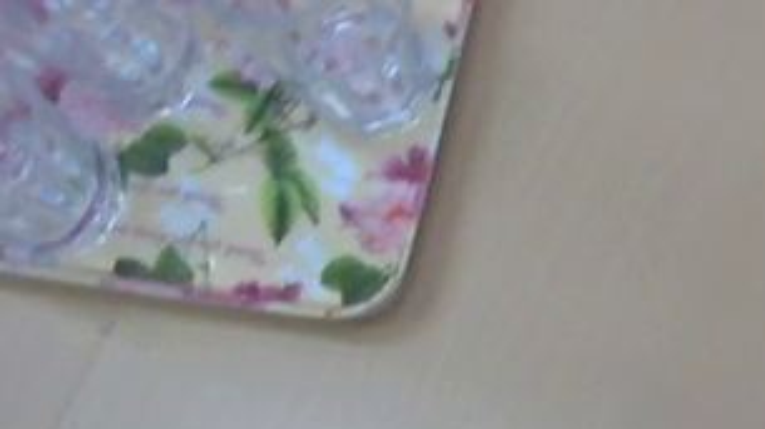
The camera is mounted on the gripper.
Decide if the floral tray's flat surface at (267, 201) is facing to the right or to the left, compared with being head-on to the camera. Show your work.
Normal (right, down, forward): [-0.37, -0.45, -0.81]
Result: To the left.
